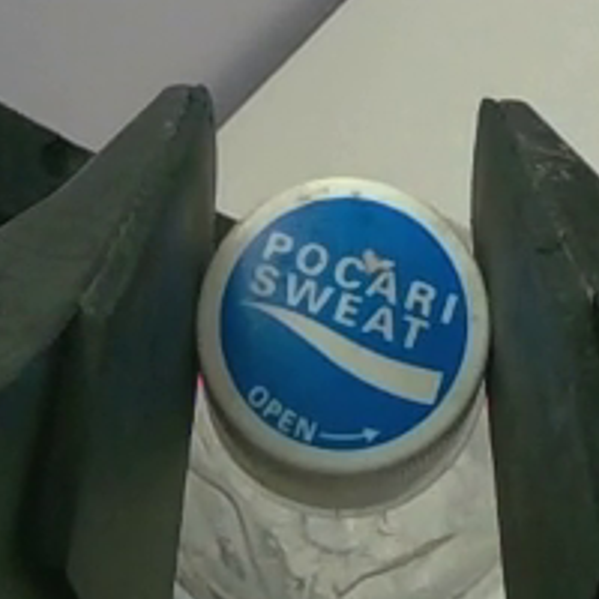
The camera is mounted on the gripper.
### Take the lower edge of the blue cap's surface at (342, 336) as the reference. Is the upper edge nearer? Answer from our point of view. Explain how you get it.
Normal (right, down, forward): [-0.02, -0.24, -0.97]
Result: no

